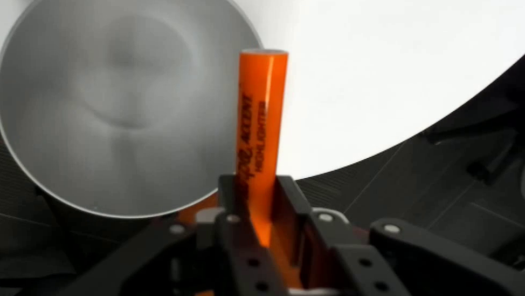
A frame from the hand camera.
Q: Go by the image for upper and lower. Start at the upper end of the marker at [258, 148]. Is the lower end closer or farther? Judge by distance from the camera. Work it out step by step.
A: Ends: lower [254, 245]; upper [262, 49]
Axis, upper to lower (right, down, forward): (-0.04, 0.94, 0.34)
Result: farther
